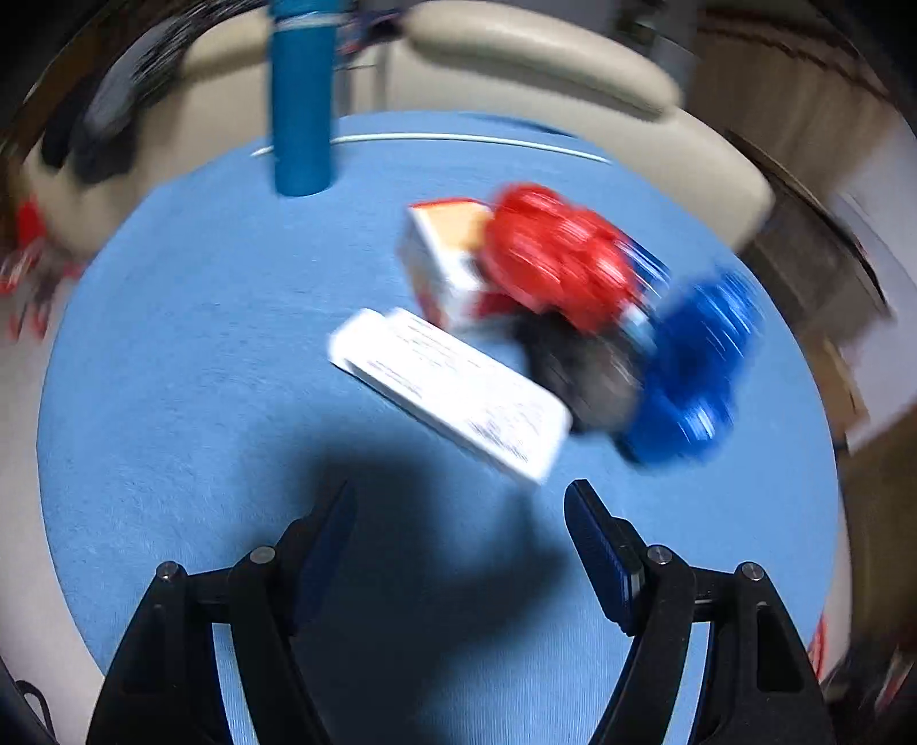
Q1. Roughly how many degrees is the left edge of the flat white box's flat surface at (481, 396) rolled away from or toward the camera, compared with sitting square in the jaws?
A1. 10° toward

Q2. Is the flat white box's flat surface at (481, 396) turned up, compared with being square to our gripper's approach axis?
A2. Yes

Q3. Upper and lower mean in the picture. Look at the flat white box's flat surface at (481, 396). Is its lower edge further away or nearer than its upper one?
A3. Nearer

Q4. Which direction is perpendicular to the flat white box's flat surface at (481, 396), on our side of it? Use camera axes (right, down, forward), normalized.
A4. x=0.20, y=-0.52, z=-0.83

